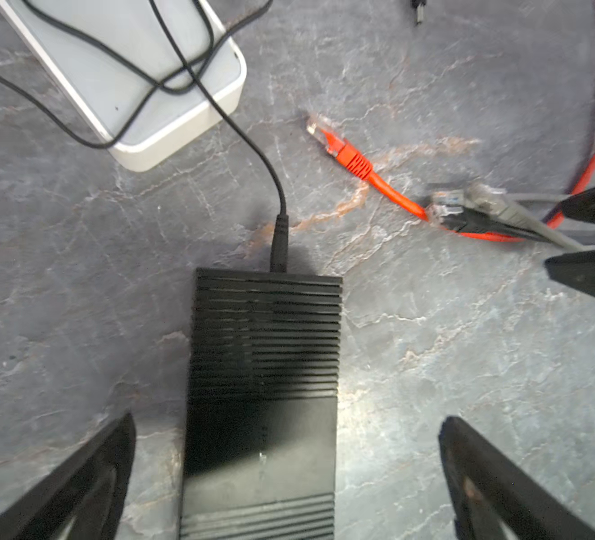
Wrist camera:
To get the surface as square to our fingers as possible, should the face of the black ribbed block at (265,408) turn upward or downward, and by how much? turn it down by 29°
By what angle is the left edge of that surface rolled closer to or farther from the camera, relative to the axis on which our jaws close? closer by 17°
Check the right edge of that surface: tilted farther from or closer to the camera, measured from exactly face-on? farther
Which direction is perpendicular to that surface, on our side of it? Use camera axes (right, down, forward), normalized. (0.36, -0.03, -0.93)
